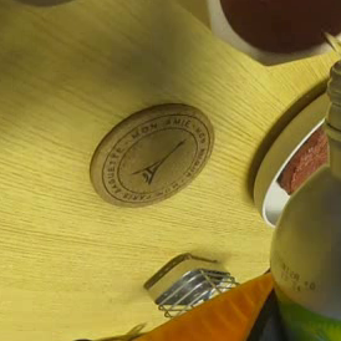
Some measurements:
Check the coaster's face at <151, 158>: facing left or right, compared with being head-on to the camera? right
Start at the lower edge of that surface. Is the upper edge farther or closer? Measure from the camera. closer
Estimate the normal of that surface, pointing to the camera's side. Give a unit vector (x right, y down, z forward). [0.50, 0.60, -0.62]
